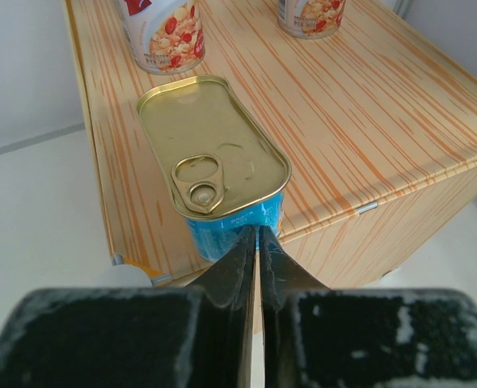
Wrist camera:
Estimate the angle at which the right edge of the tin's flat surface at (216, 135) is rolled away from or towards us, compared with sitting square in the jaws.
0 deg
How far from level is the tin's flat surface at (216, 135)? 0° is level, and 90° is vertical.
2 deg
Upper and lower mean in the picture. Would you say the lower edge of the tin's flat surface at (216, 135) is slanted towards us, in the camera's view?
yes
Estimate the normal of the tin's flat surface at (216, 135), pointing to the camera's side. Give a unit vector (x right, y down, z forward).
x=-0.07, y=-0.60, z=-0.80
